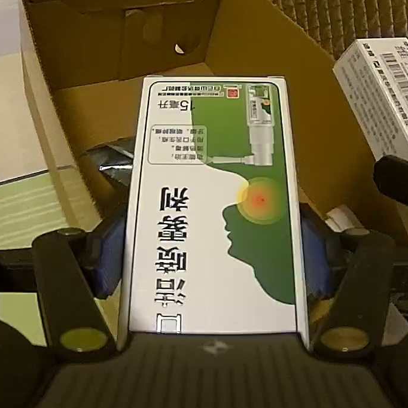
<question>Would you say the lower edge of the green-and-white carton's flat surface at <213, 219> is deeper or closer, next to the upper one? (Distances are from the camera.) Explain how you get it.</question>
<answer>Normal (right, down, forward): [-0.02, -0.42, -0.91]
Result: Closer</answer>
